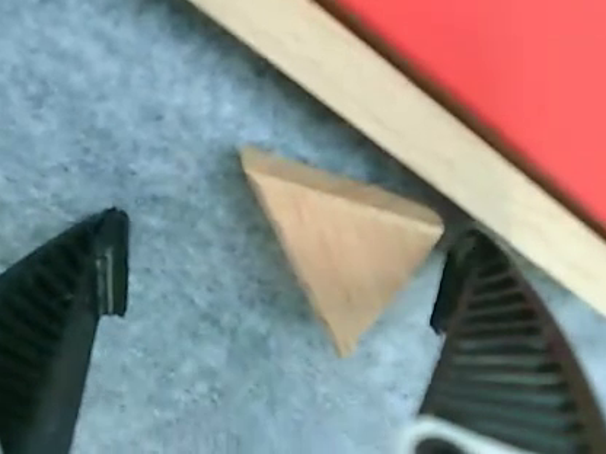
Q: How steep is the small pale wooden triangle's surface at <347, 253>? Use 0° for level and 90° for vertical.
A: 3°
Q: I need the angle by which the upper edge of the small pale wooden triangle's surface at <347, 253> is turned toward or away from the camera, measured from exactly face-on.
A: Toward by 43°
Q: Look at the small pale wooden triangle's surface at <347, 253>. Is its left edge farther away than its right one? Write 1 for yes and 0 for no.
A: 0
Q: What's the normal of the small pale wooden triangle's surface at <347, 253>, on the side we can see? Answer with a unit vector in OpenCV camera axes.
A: x=0.12, y=0.64, z=-0.76
